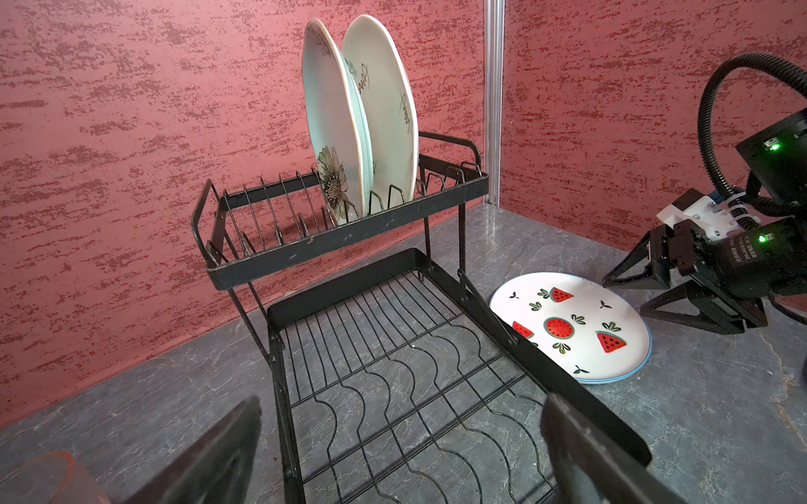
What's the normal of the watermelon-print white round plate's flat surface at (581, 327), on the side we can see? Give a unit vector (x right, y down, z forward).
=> x=-0.15, y=-0.85, z=-0.51
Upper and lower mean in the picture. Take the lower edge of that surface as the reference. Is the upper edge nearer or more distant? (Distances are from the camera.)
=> More distant.
